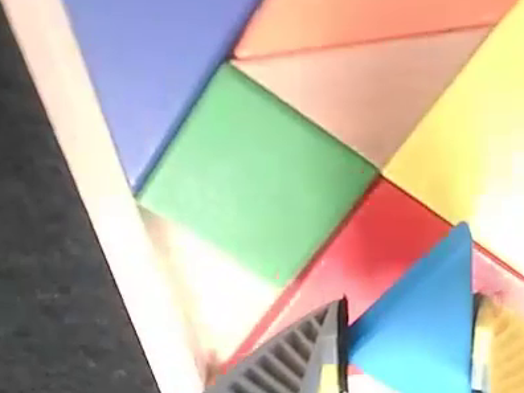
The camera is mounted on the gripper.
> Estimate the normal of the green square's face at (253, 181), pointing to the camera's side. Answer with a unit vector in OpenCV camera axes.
x=-0.16, y=0.37, z=-0.91
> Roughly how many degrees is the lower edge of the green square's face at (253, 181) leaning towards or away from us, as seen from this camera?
away by 21 deg
